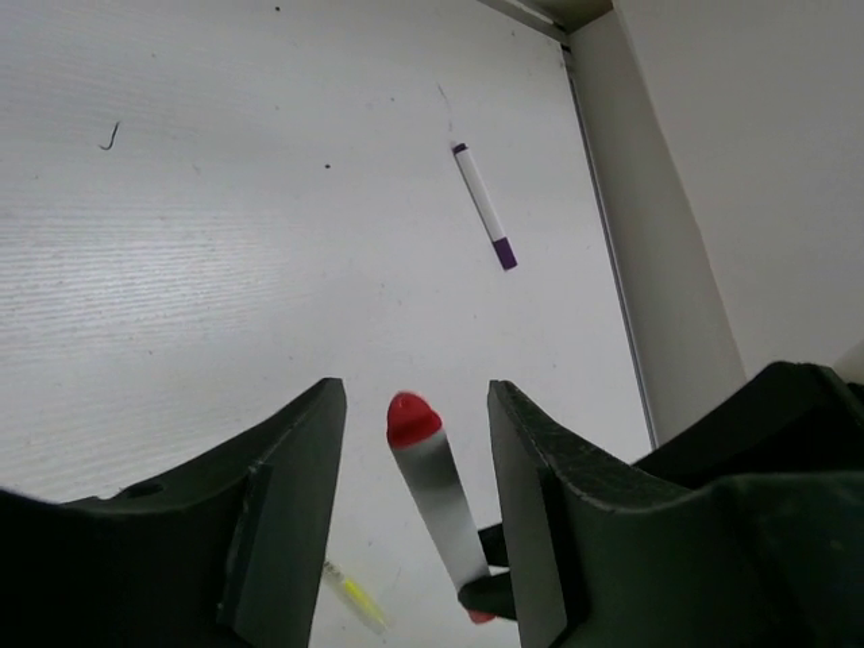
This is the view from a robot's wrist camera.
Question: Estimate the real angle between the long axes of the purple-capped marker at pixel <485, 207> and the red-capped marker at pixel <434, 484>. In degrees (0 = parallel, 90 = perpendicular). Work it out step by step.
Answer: Ends: lower <511, 268>; upper <458, 144>
Axis, upper to lower (right, down, forward): [0.42, 0.89, 0.19]
Other ends: upper <397, 394>; lower <474, 581>
Other axis, lower to upper: [-0.22, -0.73, -0.64]
Result: 30°

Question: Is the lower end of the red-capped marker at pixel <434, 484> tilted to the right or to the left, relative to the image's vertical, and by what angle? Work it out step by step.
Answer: Ends: lower <474, 581>; upper <397, 394>
Result: 22° right

